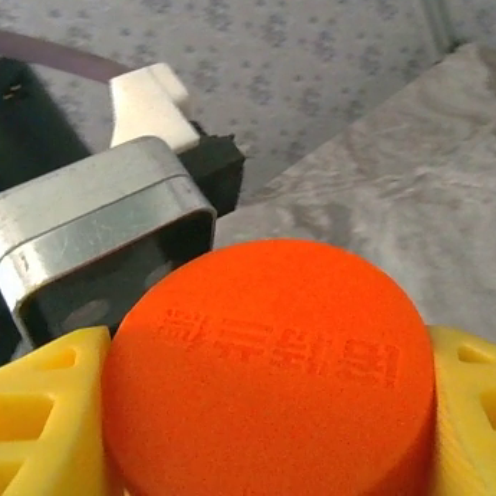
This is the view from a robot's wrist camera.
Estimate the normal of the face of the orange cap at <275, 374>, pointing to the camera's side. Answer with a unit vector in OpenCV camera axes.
[-0.05, -0.68, -0.73]

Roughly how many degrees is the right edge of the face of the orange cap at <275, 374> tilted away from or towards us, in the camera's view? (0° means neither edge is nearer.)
Towards by 1°.

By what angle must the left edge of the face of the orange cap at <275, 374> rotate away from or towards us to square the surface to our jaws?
Turn it towards us by 1°.

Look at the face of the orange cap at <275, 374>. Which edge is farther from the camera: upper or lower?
Upper.

